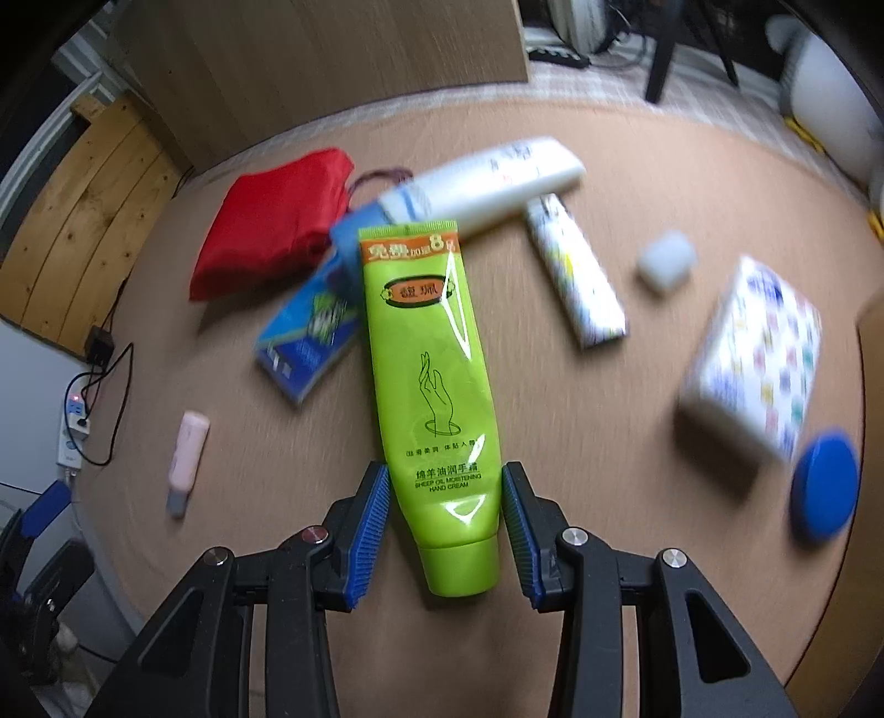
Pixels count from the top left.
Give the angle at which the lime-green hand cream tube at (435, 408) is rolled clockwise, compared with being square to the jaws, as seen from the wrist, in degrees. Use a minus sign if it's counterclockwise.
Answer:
-11
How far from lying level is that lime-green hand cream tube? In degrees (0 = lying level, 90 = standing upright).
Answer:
9 degrees
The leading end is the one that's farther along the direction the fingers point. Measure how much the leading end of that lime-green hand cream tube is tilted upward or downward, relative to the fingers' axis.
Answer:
64 degrees up
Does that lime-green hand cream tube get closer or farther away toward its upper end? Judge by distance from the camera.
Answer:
farther away
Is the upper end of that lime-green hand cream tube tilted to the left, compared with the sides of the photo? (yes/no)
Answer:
yes
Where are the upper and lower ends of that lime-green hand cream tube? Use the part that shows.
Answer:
(406, 218) and (468, 596)
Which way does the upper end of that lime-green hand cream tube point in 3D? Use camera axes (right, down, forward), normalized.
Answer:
x=-0.16, y=-0.95, z=0.26
